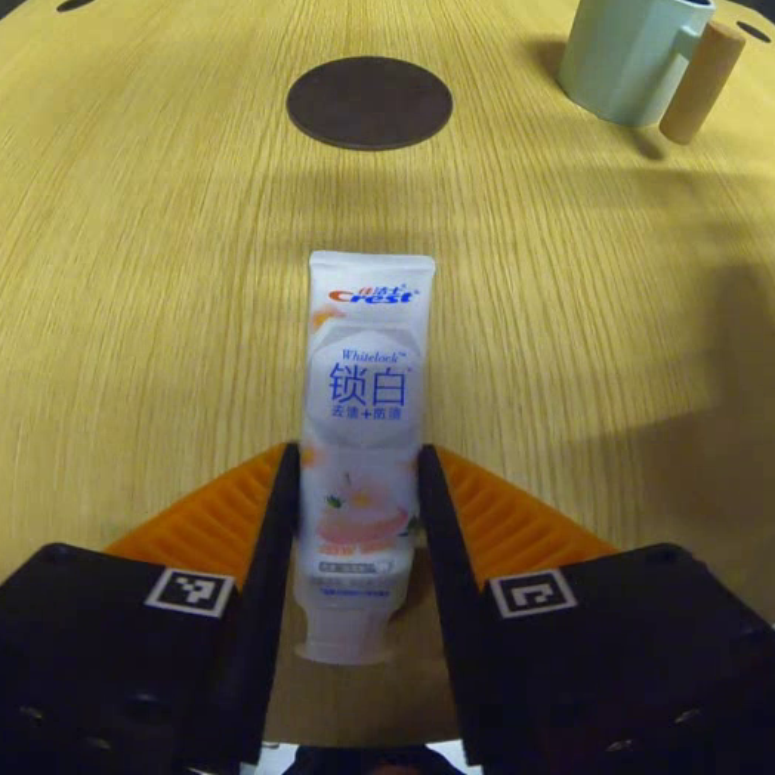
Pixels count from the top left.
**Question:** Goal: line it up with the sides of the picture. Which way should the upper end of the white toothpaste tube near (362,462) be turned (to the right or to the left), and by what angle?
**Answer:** turn it left by 6 deg

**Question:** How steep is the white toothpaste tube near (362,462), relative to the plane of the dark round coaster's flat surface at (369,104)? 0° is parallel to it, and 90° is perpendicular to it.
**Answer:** 16 deg

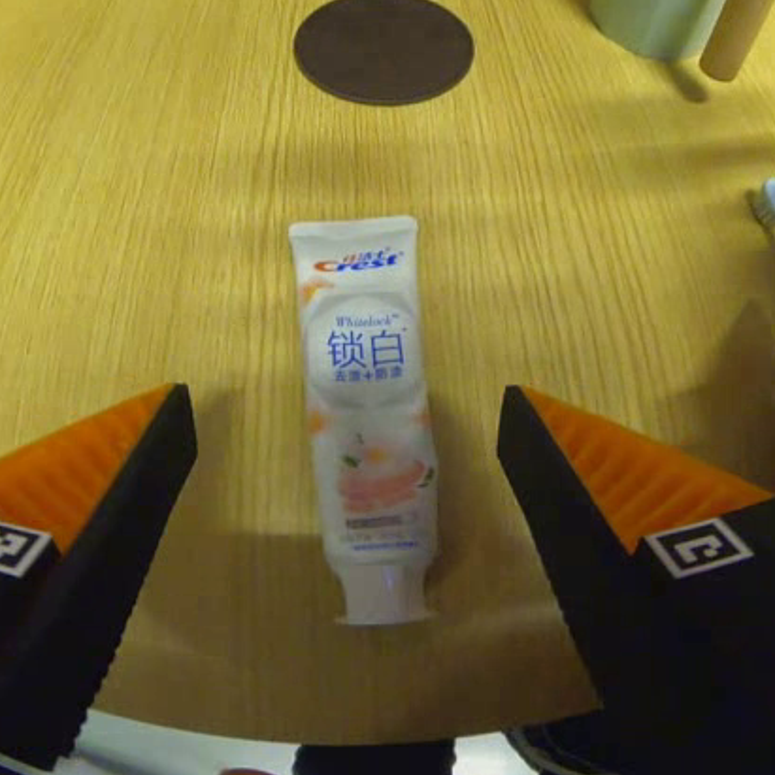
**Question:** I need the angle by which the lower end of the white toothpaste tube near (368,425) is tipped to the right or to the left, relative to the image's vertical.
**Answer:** right by 5 deg

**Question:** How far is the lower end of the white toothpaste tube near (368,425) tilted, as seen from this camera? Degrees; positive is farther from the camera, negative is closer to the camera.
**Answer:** -7

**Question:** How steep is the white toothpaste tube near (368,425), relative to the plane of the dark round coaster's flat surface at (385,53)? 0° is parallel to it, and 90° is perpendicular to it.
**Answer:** 1 deg

